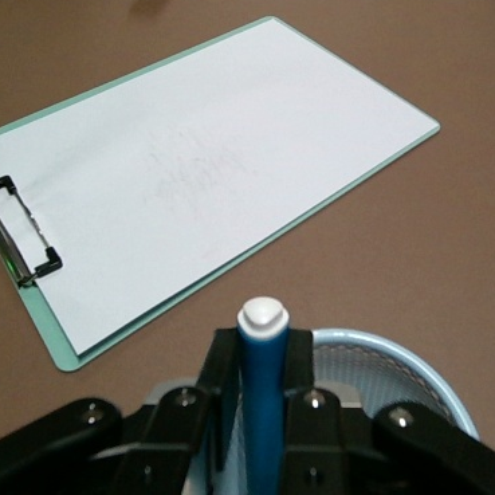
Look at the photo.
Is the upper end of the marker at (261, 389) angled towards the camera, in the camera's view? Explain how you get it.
Ends: upper (261, 297); lower (261, 494)
Axis, lower to upper (right, down, forward): [-0.01, -0.96, -0.27]
Result: yep
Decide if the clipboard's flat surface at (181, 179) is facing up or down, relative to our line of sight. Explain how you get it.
Normal (right, down, forward): [-0.07, -0.59, -0.80]
Result: up
